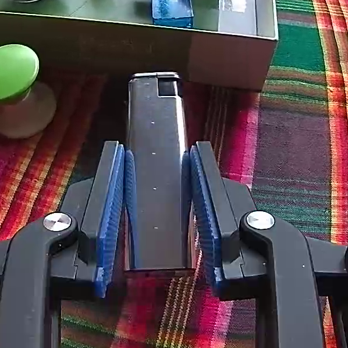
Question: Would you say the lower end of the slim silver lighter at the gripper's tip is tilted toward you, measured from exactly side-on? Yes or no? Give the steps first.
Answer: Ends: lower <157, 272>; upper <154, 72>
Axis, upper to lower (right, down, forward): (0.04, 0.93, -0.36)
Result: yes

